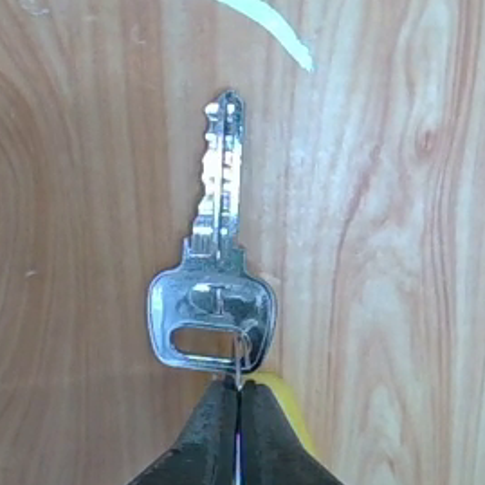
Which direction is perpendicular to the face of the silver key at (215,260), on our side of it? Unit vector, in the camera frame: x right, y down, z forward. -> [0.18, 0.23, -0.96]
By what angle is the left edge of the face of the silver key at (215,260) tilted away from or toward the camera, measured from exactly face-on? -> 8 degrees toward the camera
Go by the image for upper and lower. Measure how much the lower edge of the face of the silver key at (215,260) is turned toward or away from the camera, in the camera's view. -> 15 degrees away from the camera
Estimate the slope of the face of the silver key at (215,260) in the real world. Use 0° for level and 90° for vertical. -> 3 degrees
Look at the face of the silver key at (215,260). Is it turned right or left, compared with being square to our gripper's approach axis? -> right
